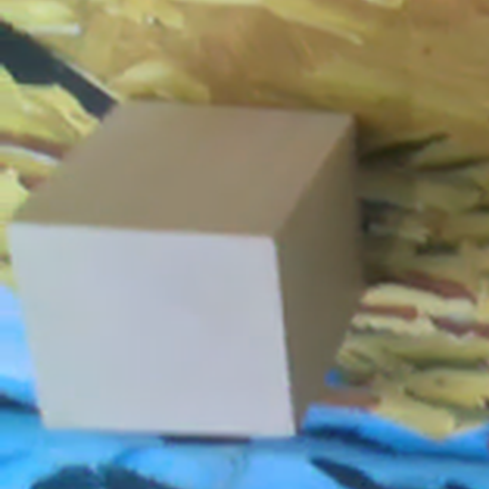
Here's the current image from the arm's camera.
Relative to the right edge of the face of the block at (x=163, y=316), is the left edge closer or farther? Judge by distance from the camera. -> farther
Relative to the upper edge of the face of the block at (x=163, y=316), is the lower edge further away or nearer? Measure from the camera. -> further away
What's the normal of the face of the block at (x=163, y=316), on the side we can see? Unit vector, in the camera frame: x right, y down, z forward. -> [-0.32, 0.54, -0.78]
